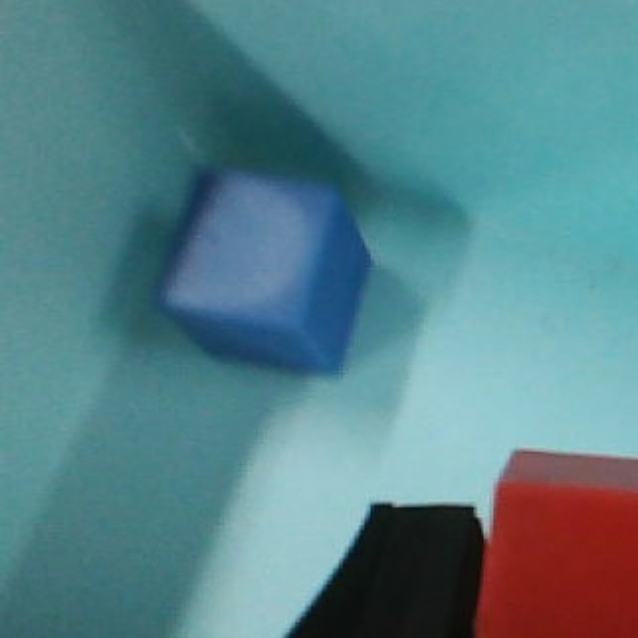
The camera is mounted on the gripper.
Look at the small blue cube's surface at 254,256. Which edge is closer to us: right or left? The right edge
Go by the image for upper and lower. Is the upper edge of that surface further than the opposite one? Yes
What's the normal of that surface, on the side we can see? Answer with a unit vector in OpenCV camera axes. [-0.23, -0.34, -0.91]
